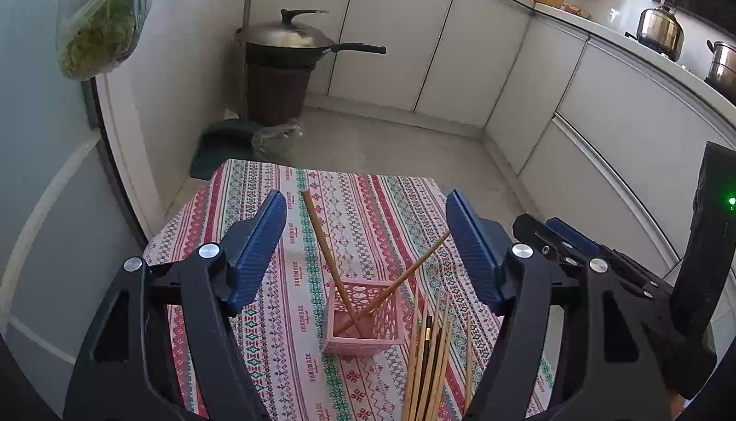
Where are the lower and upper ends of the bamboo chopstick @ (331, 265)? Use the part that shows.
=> (363, 338) and (304, 190)
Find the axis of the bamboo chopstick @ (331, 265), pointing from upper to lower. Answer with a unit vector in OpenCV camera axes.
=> [0.26, 0.90, 0.36]
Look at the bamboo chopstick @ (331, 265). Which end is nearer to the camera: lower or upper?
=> upper
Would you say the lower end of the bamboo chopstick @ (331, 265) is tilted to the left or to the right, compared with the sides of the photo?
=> right
